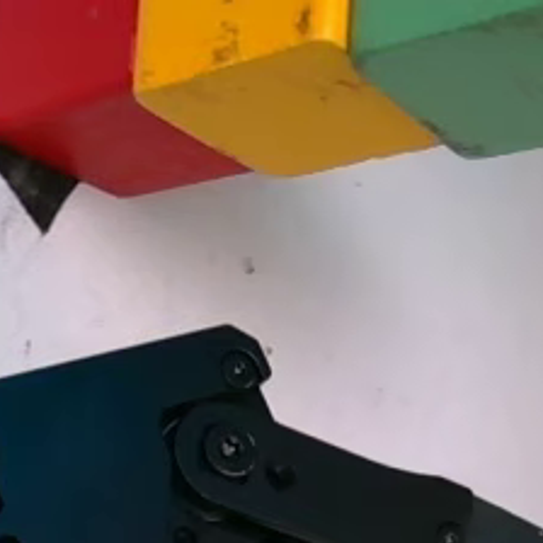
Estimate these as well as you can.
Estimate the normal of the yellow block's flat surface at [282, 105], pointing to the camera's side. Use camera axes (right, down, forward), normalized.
(-0.10, 0.94, -0.31)

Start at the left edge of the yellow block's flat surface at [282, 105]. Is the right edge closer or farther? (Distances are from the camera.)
closer

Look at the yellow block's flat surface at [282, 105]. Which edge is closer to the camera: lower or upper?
the upper edge

